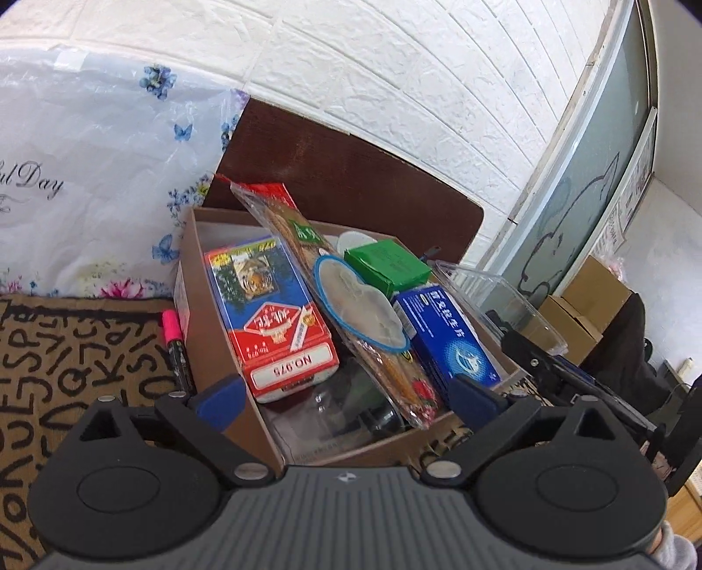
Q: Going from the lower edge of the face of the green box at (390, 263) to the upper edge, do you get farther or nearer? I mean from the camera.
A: Farther.
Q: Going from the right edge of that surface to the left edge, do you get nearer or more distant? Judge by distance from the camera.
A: Nearer.
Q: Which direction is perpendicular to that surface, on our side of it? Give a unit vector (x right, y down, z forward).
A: [0.35, -0.76, -0.55]
